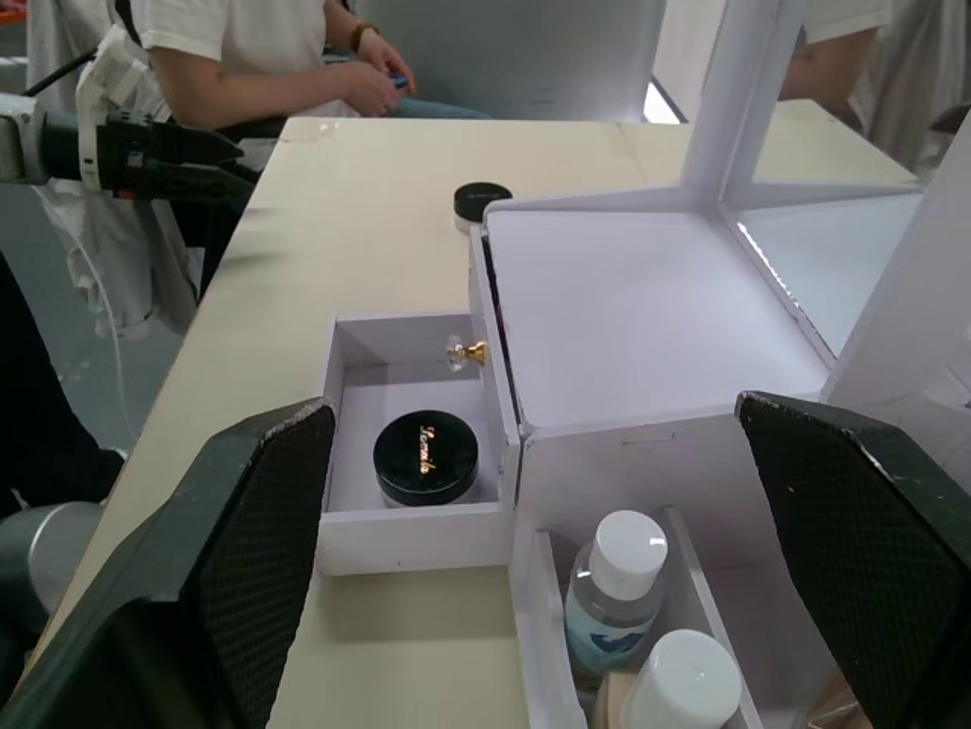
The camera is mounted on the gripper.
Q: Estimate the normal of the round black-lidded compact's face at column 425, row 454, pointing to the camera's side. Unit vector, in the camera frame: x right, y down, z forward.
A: [0.00, -0.68, -0.73]
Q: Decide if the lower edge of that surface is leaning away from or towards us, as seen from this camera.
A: Towards us.
